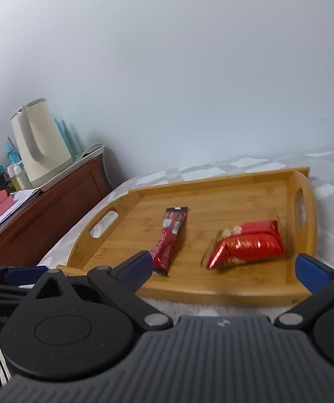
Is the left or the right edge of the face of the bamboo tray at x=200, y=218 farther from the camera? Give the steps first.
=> Normal (right, down, forward): (-0.35, -0.84, -0.41)
Result: Left.
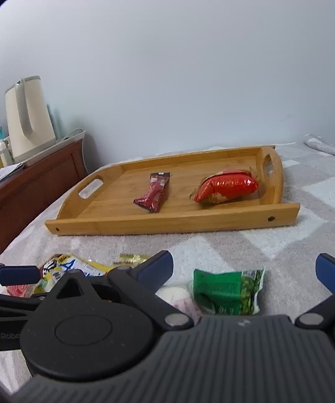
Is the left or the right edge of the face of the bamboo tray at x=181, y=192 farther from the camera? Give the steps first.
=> Normal (right, down, forward): (-0.25, -0.87, -0.41)
Result: Left.
